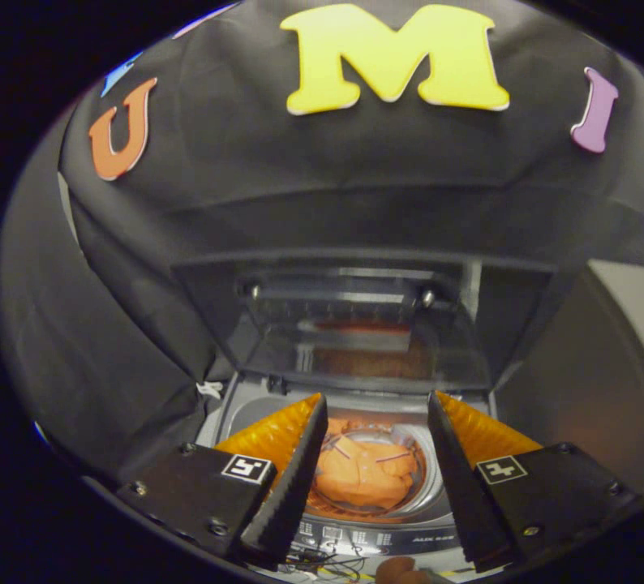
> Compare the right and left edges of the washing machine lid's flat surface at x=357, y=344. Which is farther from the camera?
left
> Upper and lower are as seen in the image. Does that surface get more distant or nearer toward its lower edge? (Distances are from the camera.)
more distant
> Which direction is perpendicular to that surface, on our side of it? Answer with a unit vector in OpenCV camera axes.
(-0.23, 0.62, -0.75)
